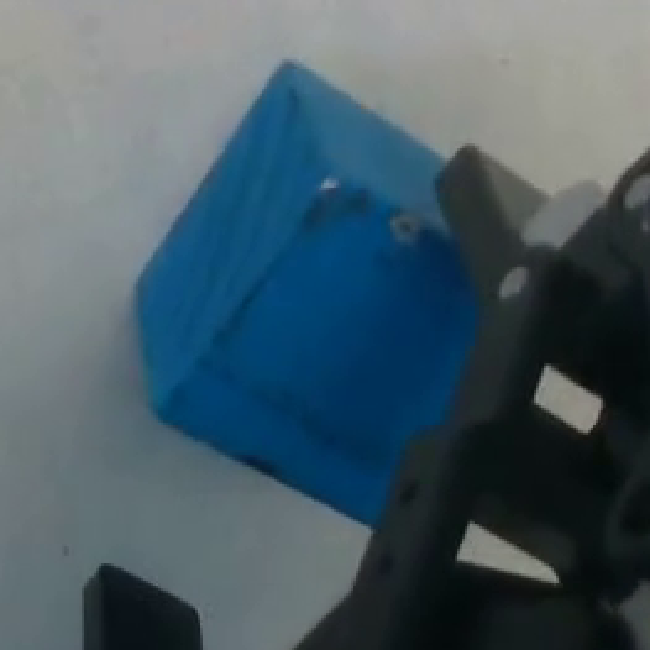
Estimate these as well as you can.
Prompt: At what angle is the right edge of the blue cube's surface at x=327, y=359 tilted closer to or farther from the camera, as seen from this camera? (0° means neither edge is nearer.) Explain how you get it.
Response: Normal (right, down, forward): x=0.10, y=0.46, z=-0.88
Result: 7 degrees farther.

